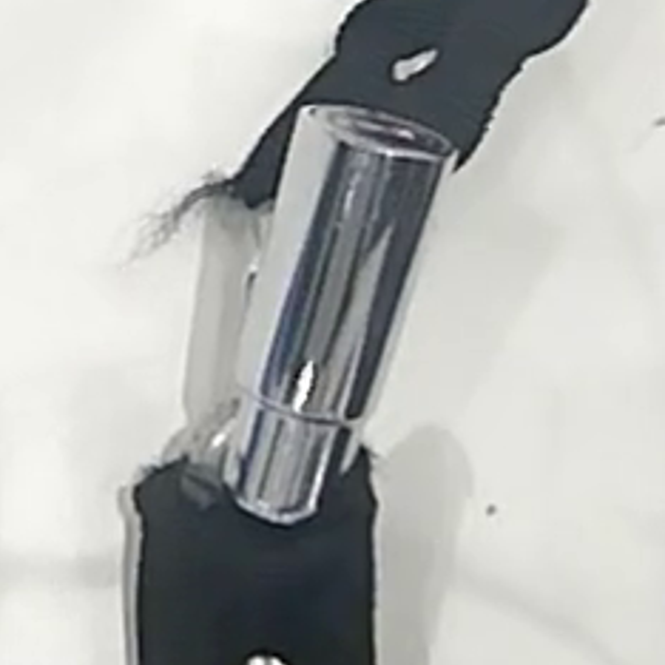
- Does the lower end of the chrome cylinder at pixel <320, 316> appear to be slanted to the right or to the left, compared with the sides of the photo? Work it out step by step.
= Ends: lower <261, 518>; upper <379, 113>
Result: Left.
